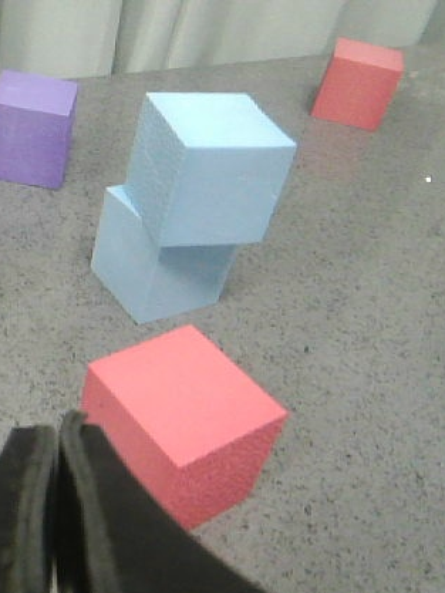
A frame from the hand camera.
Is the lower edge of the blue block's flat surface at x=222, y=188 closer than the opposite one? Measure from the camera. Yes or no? no
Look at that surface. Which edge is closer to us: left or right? left
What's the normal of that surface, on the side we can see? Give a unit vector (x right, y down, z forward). (0.41, 0.64, -0.65)
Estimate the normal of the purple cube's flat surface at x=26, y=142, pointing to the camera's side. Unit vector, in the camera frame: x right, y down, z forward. (0.02, 0.62, -0.78)
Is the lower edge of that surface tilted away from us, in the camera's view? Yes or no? yes
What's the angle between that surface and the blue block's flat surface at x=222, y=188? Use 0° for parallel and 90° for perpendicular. 24°
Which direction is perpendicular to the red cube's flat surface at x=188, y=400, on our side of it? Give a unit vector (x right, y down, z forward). (0.25, -0.76, -0.60)
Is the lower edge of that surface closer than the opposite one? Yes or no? yes
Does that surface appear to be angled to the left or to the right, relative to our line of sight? right
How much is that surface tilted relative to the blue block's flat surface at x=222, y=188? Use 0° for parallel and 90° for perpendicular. 90°
